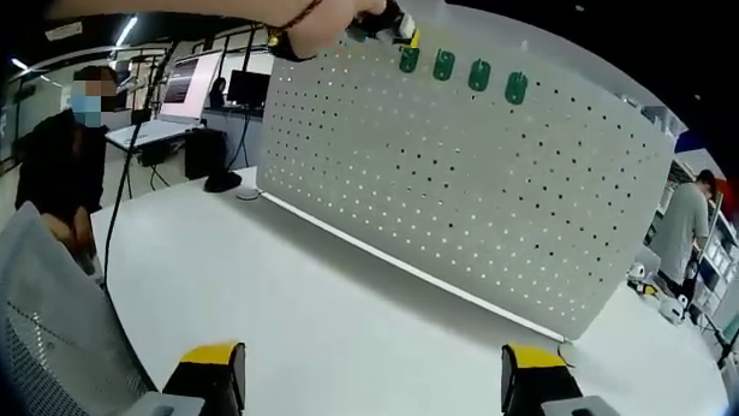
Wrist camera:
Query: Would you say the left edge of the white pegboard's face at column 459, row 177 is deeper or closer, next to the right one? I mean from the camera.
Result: deeper
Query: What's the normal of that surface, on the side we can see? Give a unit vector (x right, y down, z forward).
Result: x=-0.48, y=0.23, z=-0.85
